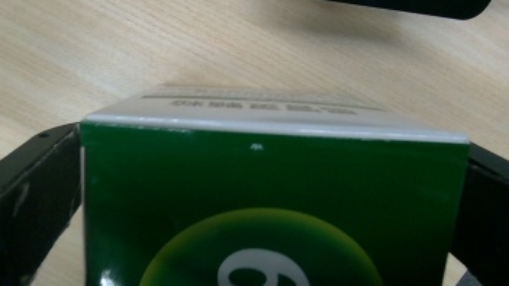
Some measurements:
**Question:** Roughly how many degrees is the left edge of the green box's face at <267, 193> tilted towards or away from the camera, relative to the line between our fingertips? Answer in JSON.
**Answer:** {"direction": "away", "degrees": 3}

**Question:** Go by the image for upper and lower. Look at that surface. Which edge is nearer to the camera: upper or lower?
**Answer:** upper

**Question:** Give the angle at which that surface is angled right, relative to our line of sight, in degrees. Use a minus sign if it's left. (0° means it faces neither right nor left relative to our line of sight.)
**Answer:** 8

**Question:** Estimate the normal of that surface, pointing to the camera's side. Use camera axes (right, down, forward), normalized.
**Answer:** (0.09, 0.26, -0.96)

